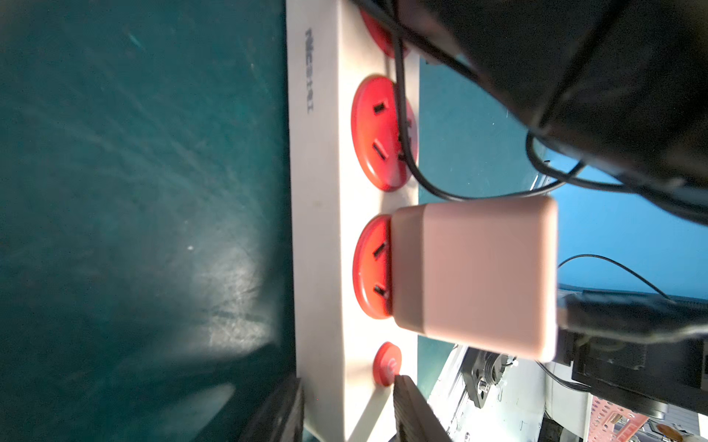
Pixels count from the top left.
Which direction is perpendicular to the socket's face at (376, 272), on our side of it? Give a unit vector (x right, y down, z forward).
(0.68, 0.00, -0.73)
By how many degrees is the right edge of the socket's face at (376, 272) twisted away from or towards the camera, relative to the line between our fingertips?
away by 42°
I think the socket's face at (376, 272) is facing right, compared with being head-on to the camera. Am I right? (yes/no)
yes
